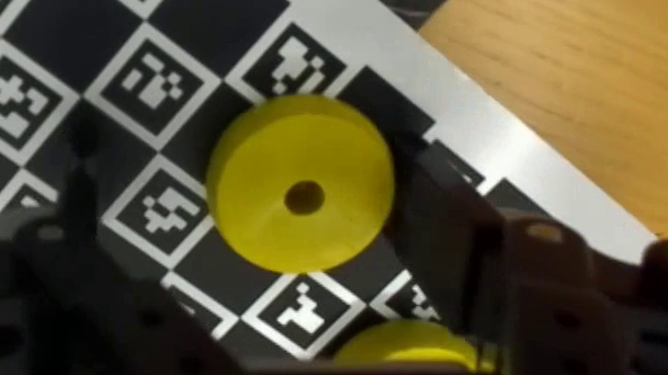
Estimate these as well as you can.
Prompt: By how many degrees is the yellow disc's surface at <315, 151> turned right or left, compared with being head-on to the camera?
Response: 15° right.

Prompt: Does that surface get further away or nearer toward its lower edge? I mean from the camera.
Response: Further away.

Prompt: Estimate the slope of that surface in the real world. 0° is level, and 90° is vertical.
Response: 0°.

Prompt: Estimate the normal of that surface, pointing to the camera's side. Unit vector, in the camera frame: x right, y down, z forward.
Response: x=0.26, y=0.44, z=-0.86

